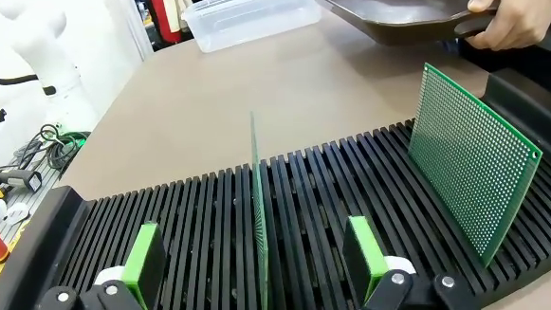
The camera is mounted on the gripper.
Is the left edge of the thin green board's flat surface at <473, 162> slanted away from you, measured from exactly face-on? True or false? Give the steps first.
Normal (right, down, forward): (-0.99, 0.04, -0.09)
Result: true
